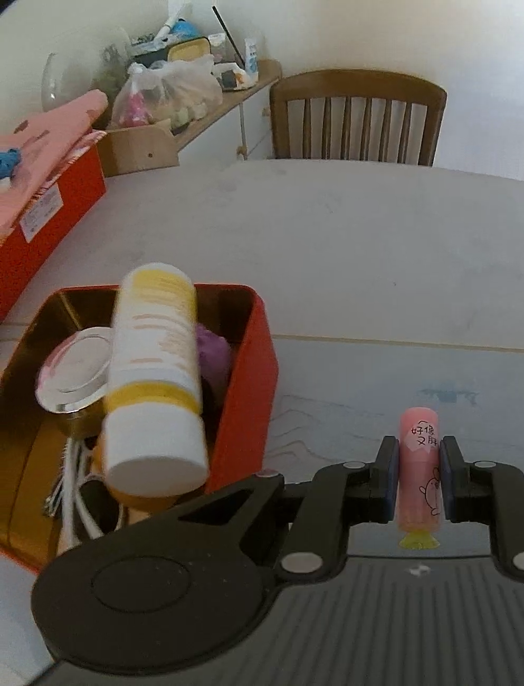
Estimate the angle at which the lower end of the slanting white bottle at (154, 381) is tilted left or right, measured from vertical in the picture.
0 degrees
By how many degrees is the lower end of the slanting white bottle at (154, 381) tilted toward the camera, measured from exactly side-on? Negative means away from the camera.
35
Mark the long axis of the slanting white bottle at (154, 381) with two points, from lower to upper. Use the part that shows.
(162, 499) and (163, 264)
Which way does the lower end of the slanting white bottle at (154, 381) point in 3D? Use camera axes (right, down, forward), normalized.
x=0.12, y=0.80, z=-0.59
